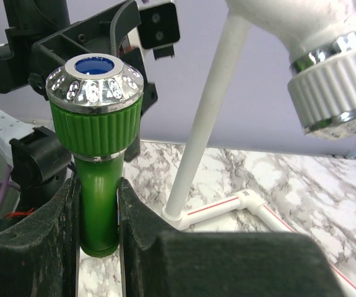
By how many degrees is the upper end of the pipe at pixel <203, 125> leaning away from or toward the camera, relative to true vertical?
0 degrees

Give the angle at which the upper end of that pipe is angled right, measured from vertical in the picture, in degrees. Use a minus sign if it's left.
19

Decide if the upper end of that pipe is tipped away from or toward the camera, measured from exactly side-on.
toward

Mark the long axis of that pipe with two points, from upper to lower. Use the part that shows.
<240, 14> and <170, 221>

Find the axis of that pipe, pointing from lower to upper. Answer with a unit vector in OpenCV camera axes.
[0.23, -0.80, -0.55]

